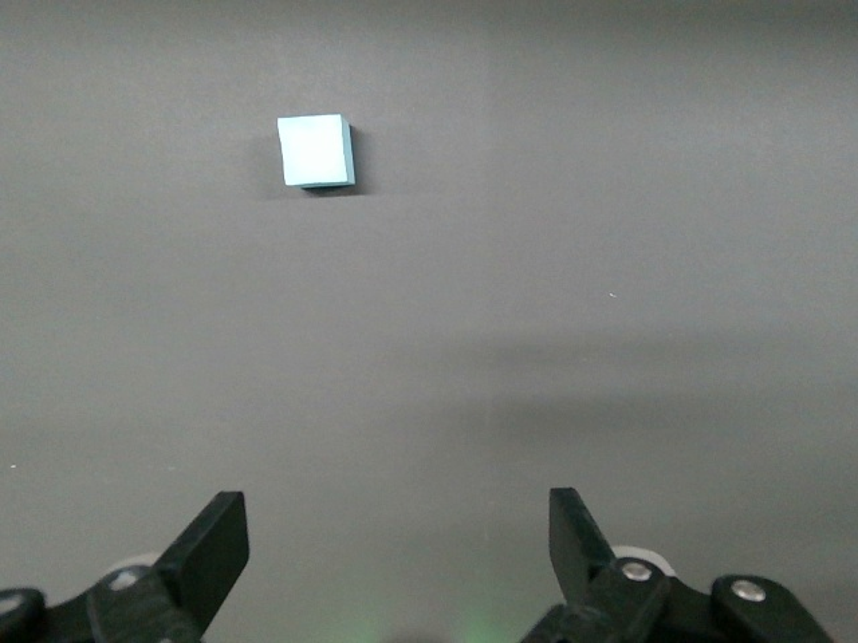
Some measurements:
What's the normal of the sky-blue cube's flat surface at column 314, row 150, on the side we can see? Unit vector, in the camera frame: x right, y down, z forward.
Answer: x=-0.02, y=0.20, z=-0.98
